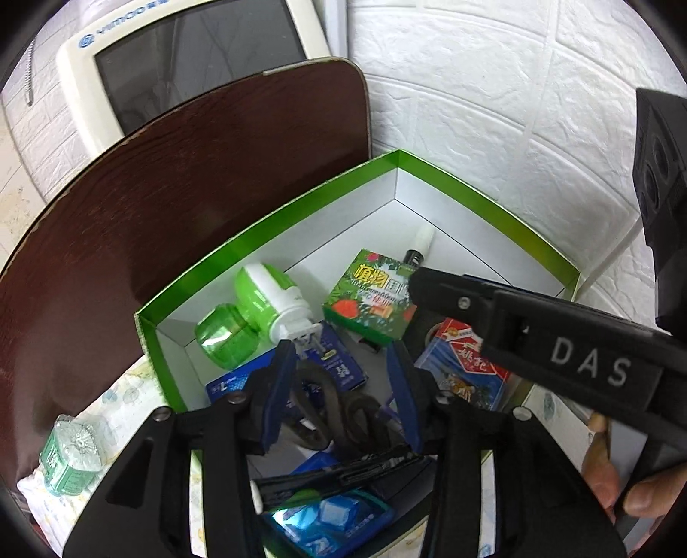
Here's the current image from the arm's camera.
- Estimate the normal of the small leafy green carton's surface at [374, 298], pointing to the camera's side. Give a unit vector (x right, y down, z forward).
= [-0.15, -0.56, -0.82]
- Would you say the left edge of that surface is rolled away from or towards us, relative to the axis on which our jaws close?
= away from us
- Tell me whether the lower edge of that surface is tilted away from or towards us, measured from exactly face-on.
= towards us
